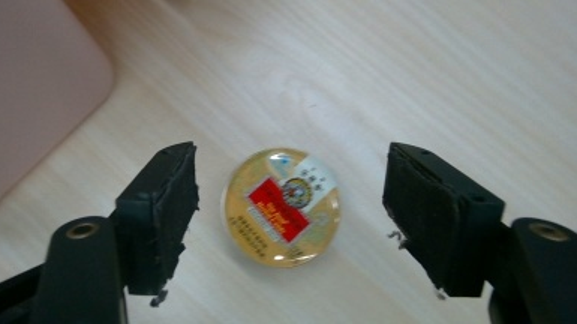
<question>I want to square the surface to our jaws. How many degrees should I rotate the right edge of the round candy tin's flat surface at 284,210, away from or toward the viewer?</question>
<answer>Turn it 5° toward the viewer.</answer>
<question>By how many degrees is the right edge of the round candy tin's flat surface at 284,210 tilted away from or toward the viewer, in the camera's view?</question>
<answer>9° away.</answer>
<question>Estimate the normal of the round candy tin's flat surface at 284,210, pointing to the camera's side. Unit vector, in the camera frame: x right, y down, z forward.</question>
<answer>x=0.18, y=-0.11, z=-0.98</answer>
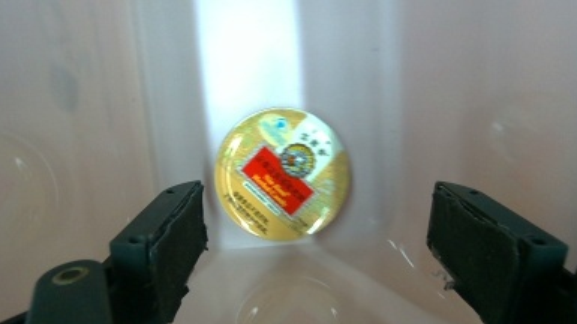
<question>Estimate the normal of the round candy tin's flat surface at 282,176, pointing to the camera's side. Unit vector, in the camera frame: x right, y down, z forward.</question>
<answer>x=0.06, y=0.10, z=-0.99</answer>
